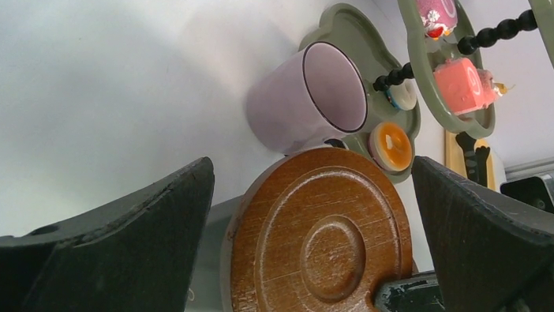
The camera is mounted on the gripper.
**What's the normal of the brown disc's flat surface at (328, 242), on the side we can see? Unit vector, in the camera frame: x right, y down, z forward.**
[0.40, -0.14, -0.91]

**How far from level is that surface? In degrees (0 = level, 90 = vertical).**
19 degrees.

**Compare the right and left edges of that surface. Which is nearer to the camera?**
The left edge.

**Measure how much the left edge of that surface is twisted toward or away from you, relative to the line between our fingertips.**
30 degrees toward me.

